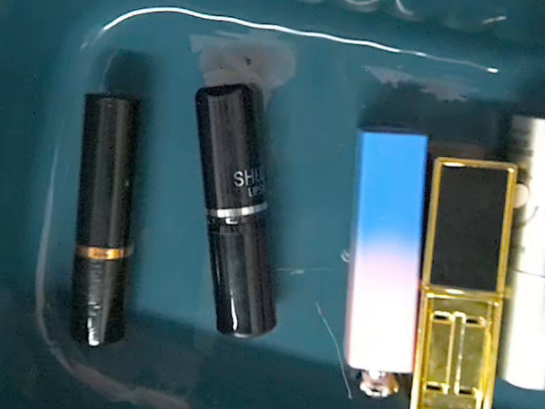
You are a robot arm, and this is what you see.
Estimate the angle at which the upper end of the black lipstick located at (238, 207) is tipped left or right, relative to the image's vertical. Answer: left by 5°
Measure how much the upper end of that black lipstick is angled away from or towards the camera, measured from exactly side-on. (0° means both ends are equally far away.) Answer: towards by 13°
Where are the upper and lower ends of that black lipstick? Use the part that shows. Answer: (226, 84) and (250, 336)
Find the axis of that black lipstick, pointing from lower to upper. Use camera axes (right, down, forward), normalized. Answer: [-0.09, -0.97, -0.21]
